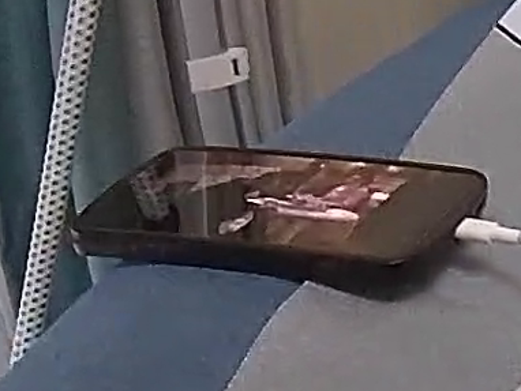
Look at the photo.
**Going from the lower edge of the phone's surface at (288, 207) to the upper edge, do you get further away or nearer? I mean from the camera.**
further away

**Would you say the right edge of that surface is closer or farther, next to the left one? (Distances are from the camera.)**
closer

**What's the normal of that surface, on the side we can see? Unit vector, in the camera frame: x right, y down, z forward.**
(-0.16, -0.89, -0.42)

